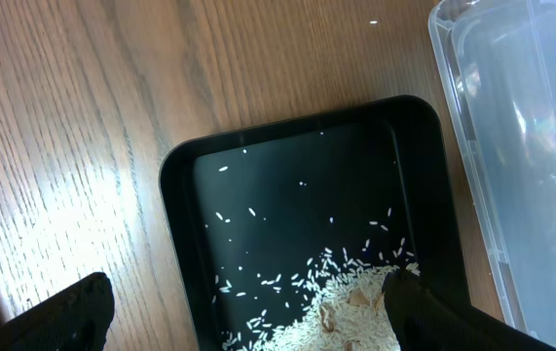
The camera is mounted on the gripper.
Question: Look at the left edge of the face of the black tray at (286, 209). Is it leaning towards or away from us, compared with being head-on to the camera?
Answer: towards us

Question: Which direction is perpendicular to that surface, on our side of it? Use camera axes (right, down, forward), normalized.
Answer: x=0.19, y=0.05, z=-0.98

